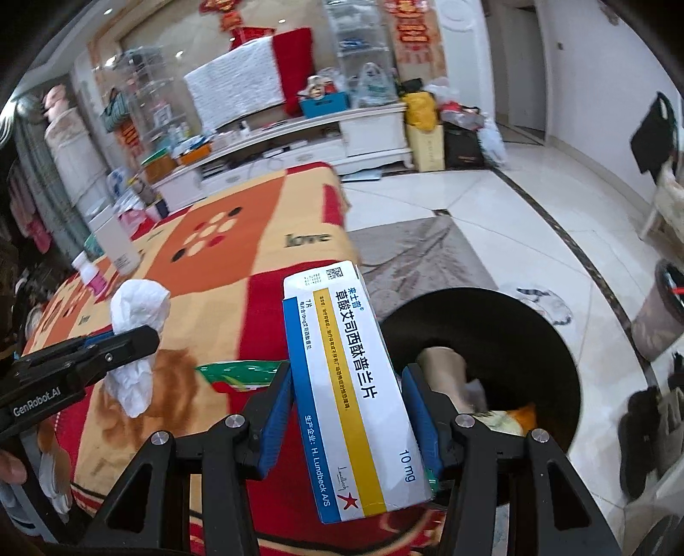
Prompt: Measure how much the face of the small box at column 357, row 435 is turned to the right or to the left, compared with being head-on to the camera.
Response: 7° left

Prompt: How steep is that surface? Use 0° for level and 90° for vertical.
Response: 8°

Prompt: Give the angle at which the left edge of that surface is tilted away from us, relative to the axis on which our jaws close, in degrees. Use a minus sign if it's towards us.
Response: 10

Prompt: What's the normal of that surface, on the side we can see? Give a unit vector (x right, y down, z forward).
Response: x=-0.18, y=-0.63, z=-0.75

